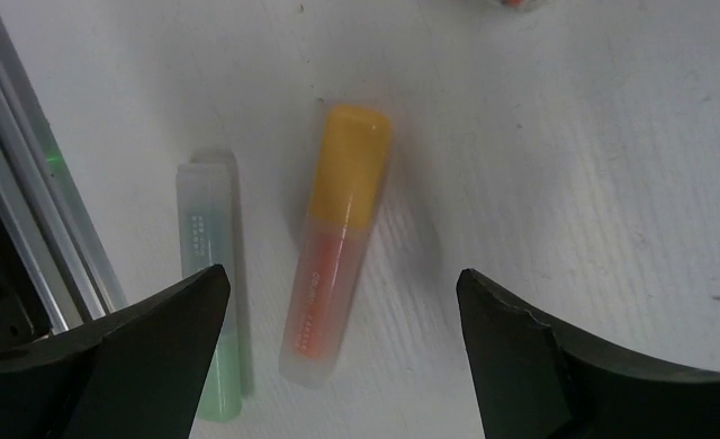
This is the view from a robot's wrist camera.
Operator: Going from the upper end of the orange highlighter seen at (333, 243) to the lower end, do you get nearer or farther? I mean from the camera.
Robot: farther
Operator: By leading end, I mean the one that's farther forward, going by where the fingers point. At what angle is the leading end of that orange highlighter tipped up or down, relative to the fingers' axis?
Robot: up by 61°
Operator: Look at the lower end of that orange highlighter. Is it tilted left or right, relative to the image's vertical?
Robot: left
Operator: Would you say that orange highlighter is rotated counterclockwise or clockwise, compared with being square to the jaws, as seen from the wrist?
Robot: clockwise
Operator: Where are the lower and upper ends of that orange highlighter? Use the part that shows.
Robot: (300, 382) and (365, 107)
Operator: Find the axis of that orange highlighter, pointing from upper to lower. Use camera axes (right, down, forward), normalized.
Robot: x=-0.23, y=0.91, z=0.34
